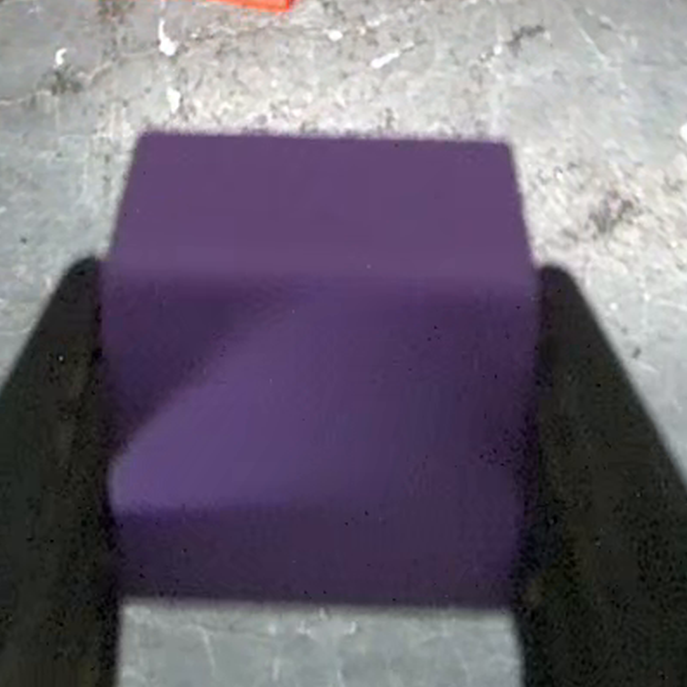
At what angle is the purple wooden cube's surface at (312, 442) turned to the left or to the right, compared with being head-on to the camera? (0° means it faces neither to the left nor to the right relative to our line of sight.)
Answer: 0 degrees
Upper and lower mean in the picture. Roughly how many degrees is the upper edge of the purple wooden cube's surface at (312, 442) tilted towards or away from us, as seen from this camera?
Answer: 41 degrees towards us
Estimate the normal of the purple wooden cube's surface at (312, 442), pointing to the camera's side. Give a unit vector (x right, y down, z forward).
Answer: x=0.02, y=0.61, z=-0.79
